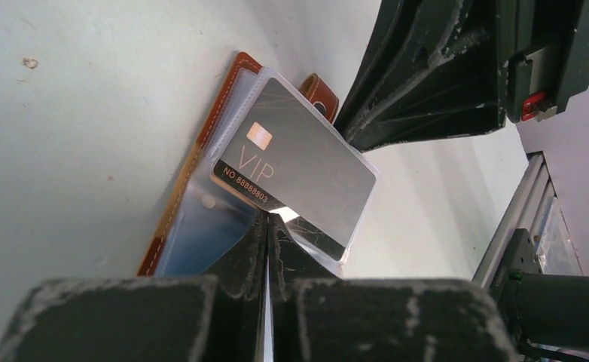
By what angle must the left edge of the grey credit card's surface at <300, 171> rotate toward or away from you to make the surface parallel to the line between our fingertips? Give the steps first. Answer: Normal (right, down, forward): [0.59, -0.04, -0.81]
Line between the fingertips: [1.00, -0.01, 0.07]
Result: turn it 32° away from me
